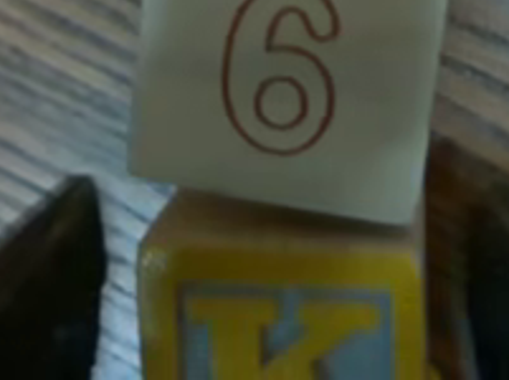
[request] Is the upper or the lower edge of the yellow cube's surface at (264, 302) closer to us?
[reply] Upper
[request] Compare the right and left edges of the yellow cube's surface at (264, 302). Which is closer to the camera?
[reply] Right
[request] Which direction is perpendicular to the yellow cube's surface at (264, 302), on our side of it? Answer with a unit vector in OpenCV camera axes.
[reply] x=-0.14, y=0.39, z=-0.91
